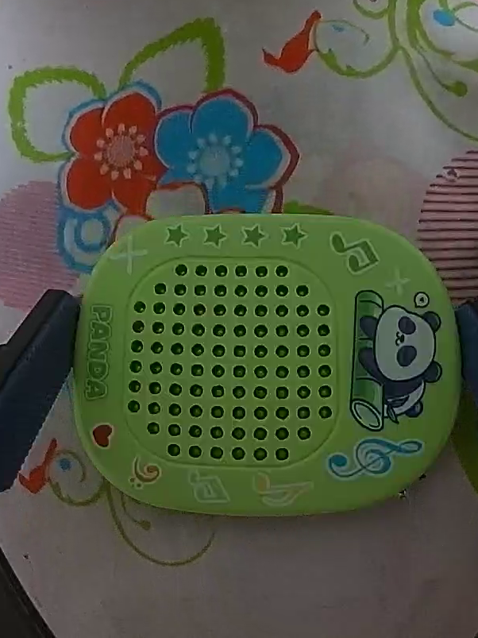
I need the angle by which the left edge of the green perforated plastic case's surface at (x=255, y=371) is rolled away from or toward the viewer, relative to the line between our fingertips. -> Away by 2 degrees.
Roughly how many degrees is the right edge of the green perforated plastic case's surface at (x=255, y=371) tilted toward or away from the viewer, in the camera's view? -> Toward by 2 degrees.
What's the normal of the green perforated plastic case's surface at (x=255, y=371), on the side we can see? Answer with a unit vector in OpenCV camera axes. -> (-0.07, -0.18, -0.98)
